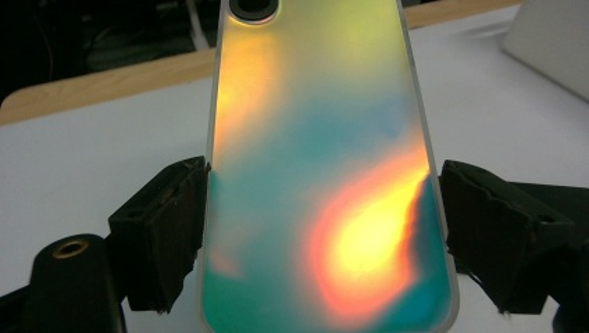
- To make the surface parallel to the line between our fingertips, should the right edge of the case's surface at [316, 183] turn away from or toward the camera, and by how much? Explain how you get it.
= Normal (right, down, forward): x=-0.04, y=-0.20, z=-0.98
Line between the fingertips: x=1.00, y=0.00, z=0.00
Result: Turn it 2 degrees away from the camera.
